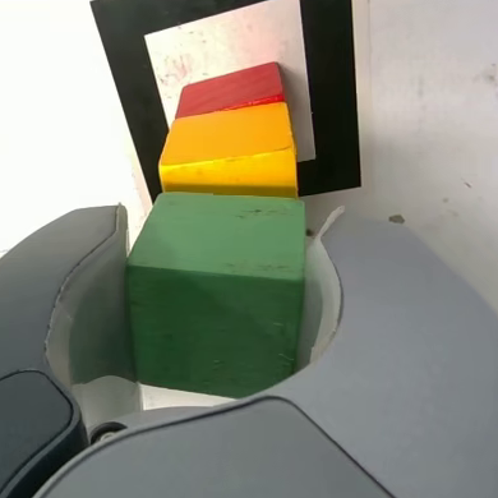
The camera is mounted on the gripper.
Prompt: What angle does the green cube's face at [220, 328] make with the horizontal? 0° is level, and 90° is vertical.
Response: 10 deg

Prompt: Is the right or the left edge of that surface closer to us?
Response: the right edge

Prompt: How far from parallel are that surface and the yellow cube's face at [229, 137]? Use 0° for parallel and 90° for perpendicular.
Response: 80 deg

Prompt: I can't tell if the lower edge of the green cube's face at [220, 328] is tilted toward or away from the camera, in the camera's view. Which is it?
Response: away from the camera

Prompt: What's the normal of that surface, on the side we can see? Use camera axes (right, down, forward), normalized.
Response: [-0.07, 0.45, -0.89]

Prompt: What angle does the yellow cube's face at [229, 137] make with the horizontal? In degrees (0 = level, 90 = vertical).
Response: 90 deg

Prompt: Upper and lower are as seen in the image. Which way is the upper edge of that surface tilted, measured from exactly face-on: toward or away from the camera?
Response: away from the camera

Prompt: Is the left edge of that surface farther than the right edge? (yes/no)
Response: yes

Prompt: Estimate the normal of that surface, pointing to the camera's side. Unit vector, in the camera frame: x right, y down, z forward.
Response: [-0.10, -0.81, -0.58]

